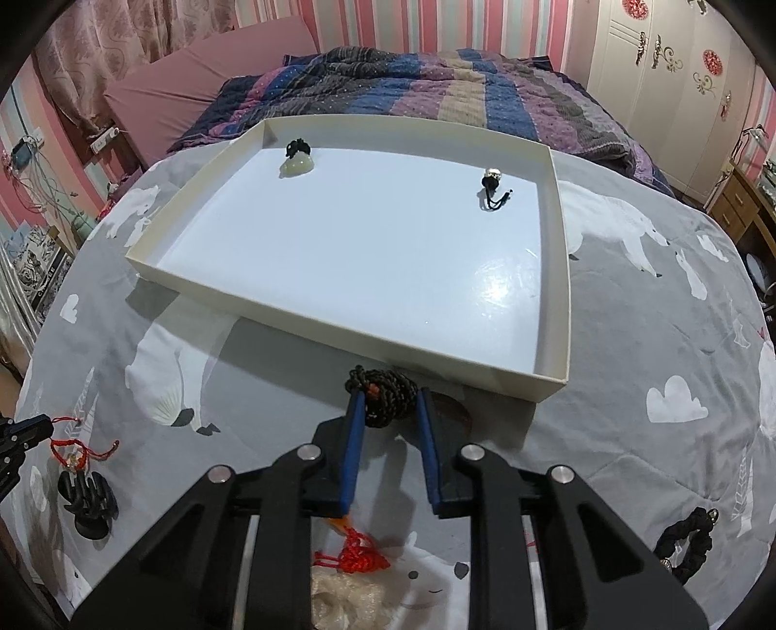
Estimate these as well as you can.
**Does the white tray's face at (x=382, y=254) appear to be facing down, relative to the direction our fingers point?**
Nope.

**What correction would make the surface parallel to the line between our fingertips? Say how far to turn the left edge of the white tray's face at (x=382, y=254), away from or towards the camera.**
Turn it 3° towards the camera.

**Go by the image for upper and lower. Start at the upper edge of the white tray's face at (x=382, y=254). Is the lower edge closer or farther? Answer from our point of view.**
Closer.

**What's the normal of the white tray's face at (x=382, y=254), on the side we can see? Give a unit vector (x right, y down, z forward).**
[-0.05, -0.50, -0.87]

